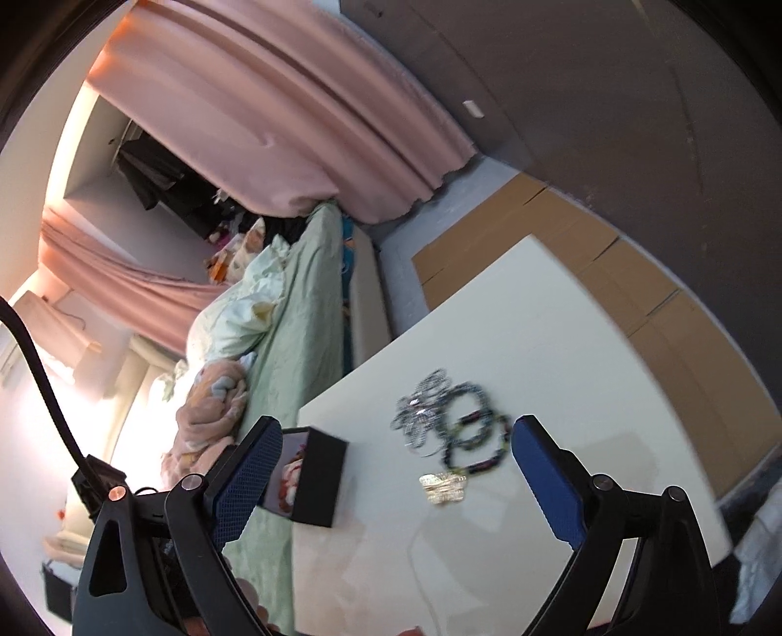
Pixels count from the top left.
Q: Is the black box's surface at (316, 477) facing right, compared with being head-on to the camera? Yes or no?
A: yes
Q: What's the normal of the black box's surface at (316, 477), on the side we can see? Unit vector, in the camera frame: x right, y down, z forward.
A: (0.74, -0.33, -0.59)
